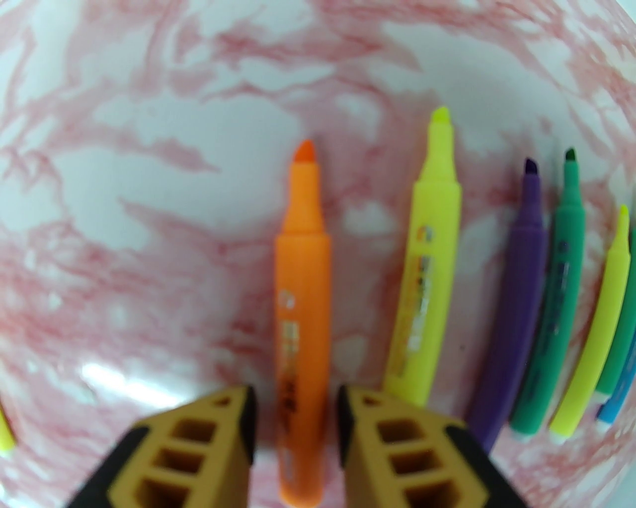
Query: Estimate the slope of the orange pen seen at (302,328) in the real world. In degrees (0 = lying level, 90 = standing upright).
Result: 2 deg
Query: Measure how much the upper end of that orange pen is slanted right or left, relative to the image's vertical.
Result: 1 deg right
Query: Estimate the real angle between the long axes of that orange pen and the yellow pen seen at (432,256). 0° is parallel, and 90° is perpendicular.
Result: 8 deg
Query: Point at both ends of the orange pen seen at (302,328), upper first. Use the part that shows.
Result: (304,140) and (299,507)
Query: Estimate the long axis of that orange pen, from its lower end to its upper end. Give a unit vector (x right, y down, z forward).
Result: [0.01, -1.00, -0.01]
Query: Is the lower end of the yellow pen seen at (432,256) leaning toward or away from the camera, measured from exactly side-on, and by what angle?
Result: 4 deg toward the camera
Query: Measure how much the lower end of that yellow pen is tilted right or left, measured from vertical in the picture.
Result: 7 deg left
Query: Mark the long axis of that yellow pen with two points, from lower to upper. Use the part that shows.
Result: (402,403) and (441,107)
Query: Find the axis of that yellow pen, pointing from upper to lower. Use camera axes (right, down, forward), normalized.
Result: [-0.15, 0.99, -0.01]
